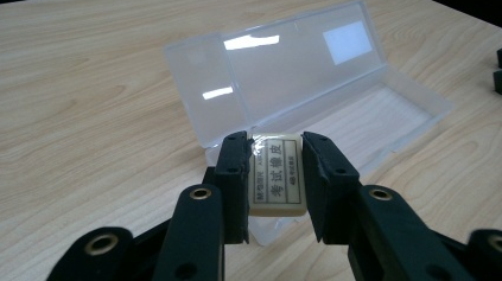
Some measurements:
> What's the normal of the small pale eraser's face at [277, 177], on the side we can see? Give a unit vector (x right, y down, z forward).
[0.03, -0.56, -0.83]
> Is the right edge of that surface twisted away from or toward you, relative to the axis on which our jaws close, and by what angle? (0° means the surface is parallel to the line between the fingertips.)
1° away
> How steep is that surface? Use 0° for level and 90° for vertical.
6°
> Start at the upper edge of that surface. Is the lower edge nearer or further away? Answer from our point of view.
Nearer
